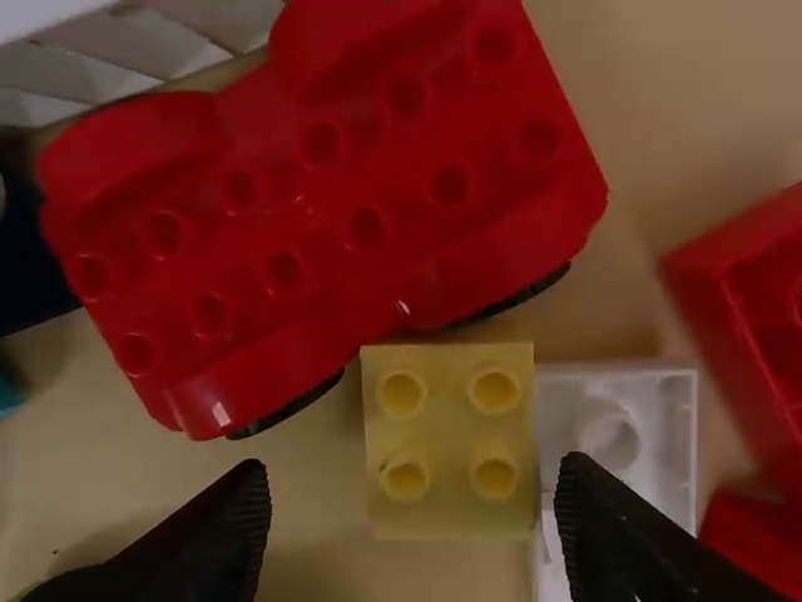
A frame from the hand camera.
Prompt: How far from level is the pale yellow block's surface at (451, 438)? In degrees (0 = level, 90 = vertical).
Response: 3 degrees

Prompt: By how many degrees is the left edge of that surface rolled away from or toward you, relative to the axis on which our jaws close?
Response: 3 degrees away

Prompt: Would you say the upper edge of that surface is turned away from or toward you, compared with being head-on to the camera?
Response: toward

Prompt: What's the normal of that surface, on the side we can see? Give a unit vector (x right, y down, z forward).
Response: [-0.08, 0.09, -0.99]

